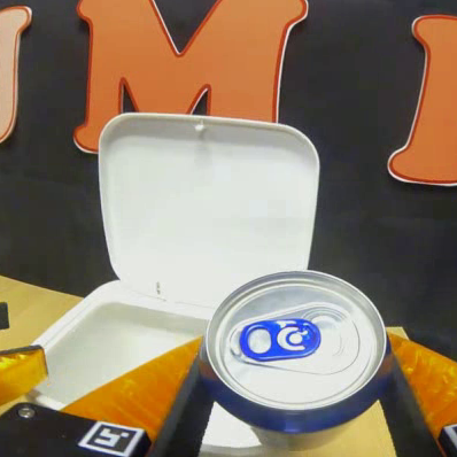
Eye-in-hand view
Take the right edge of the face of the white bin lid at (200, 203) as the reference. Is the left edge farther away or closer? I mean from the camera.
farther away
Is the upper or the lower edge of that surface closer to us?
upper
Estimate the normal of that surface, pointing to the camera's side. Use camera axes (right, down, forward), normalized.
[-0.26, 0.41, -0.87]
